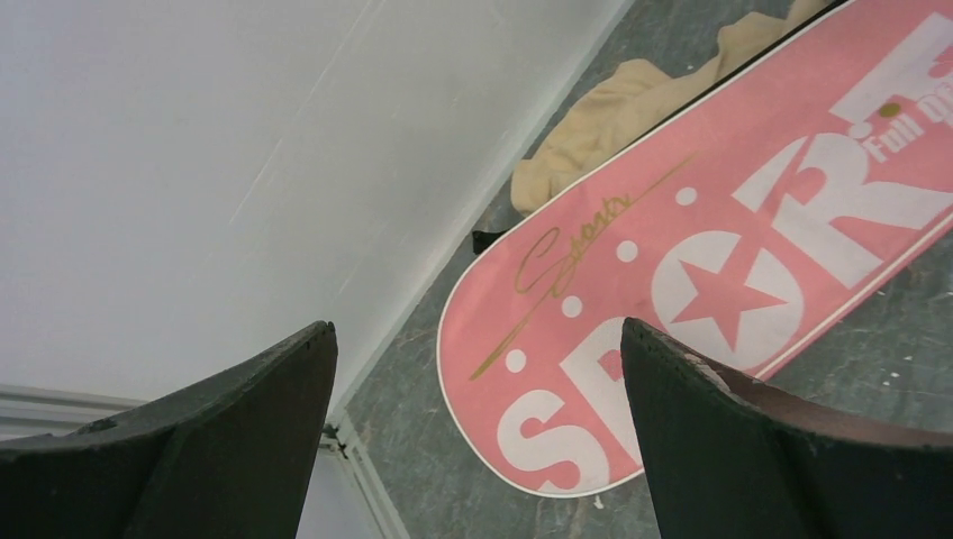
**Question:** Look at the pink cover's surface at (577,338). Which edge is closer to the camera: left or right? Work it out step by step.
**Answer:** Normal (right, down, forward): [-0.54, -0.23, -0.81]
Result: Right

